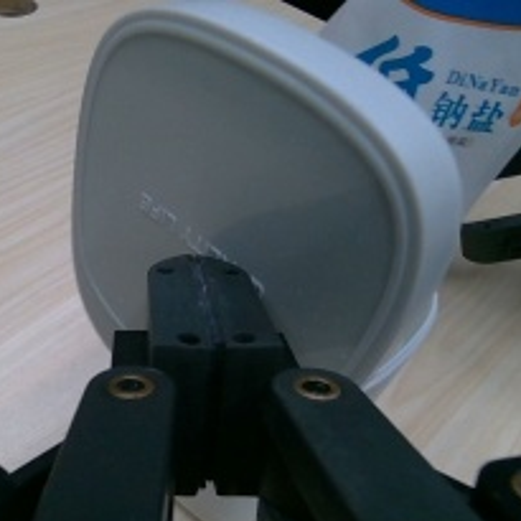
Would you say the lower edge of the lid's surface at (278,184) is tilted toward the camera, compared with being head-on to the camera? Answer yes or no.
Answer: No.
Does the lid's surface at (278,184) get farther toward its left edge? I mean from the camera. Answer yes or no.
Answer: Yes.
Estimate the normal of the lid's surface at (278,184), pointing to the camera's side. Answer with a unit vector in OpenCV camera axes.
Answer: (-0.49, 0.36, -0.80)
